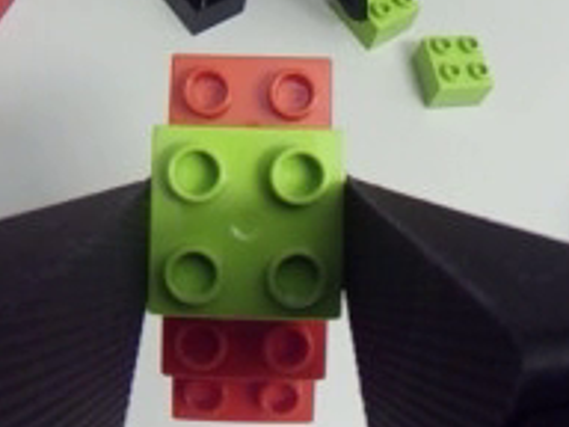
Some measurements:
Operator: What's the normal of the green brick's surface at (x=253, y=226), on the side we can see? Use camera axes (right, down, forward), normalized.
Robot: x=0.04, y=0.09, z=-1.00
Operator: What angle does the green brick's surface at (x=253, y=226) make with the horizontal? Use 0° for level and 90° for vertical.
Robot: 29°
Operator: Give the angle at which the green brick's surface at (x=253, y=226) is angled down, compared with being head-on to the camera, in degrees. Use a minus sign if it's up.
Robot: 6
